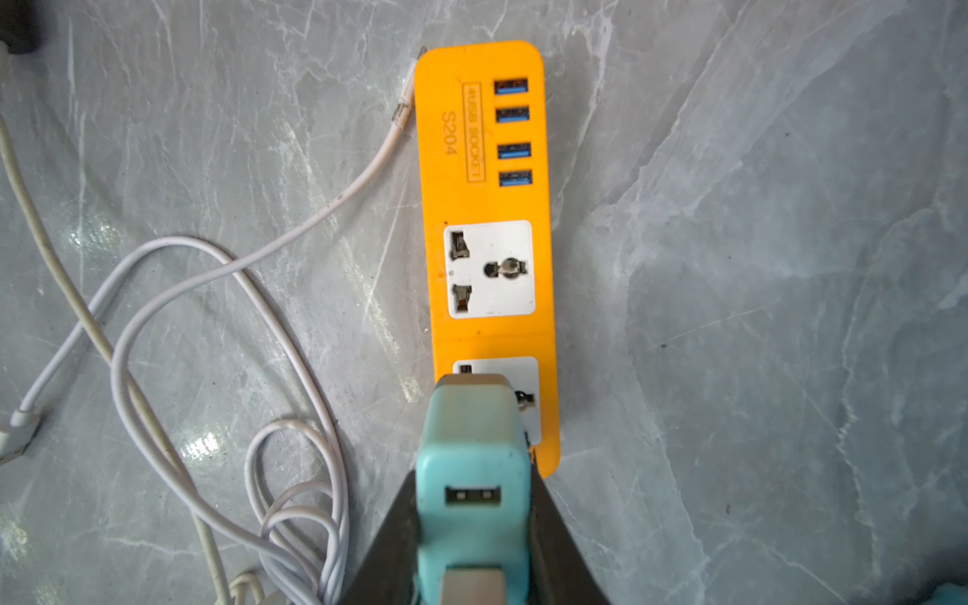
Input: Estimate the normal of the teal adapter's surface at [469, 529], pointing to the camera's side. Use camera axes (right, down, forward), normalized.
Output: x=0.03, y=0.06, z=-1.00
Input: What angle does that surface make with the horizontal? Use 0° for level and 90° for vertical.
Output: 4 degrees
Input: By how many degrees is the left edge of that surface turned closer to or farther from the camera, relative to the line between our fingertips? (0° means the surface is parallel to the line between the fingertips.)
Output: 0 degrees
